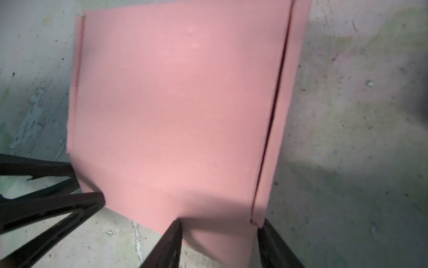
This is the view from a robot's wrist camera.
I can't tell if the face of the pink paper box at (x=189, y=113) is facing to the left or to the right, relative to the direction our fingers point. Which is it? Left.
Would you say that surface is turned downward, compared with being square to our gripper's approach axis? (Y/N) N
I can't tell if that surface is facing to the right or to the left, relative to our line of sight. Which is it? Left.
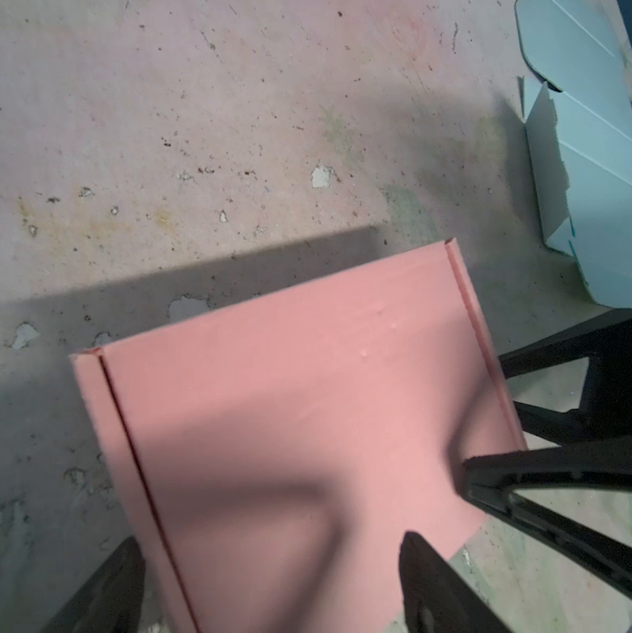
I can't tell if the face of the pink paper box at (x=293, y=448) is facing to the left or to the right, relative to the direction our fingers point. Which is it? Right.
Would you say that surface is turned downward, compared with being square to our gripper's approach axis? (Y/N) N
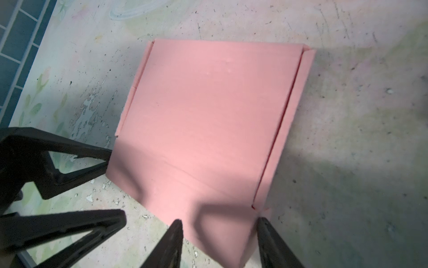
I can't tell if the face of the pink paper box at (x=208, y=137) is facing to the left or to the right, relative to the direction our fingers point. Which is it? Left.
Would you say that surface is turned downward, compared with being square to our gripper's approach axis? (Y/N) N
